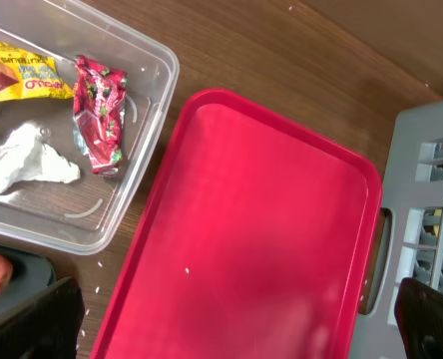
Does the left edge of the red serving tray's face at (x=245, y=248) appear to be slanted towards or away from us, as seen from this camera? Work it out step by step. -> Normal (right, down, forward): x=0.31, y=-0.11, z=-0.94
Result: towards
